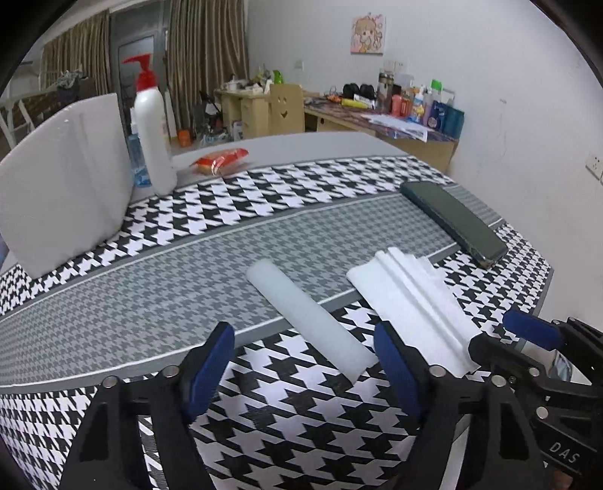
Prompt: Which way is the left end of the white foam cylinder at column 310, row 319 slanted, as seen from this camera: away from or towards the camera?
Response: away

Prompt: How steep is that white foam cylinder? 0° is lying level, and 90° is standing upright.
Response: 3°

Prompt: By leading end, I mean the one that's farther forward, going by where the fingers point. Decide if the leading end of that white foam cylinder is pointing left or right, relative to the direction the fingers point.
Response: left

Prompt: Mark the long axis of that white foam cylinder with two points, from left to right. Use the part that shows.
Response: column 253, row 263 and column 367, row 372

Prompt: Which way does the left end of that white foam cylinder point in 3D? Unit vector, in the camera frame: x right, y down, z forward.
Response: [-0.68, -0.55, 0.48]

